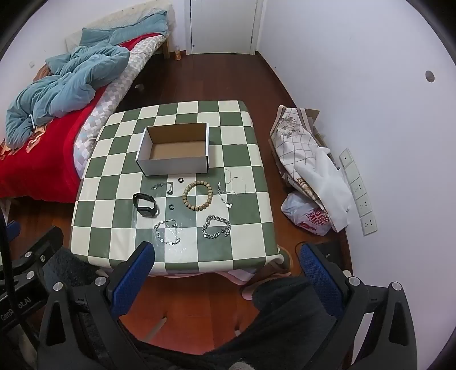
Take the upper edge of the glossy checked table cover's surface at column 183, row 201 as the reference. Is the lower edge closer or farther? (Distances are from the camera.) closer
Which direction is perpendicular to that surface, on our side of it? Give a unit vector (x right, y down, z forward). (0.07, -0.47, -0.88)
